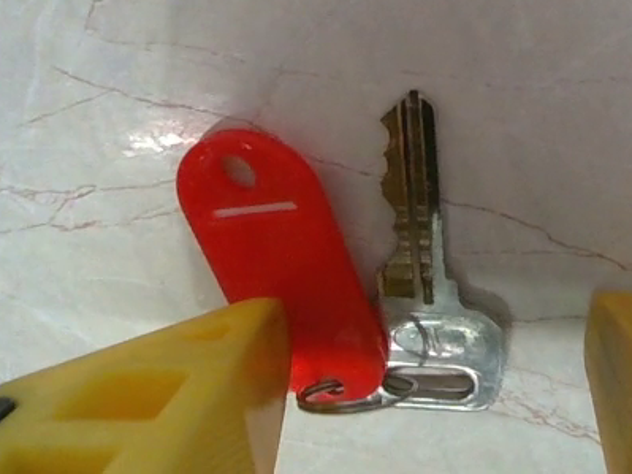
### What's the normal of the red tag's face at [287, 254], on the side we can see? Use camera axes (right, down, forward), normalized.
(-0.23, 0.55, -0.80)

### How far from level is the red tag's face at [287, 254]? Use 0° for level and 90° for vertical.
1 deg

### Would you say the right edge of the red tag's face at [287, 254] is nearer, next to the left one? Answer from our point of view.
yes

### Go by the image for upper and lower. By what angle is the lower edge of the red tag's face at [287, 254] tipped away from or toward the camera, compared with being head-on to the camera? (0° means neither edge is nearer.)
36 deg away

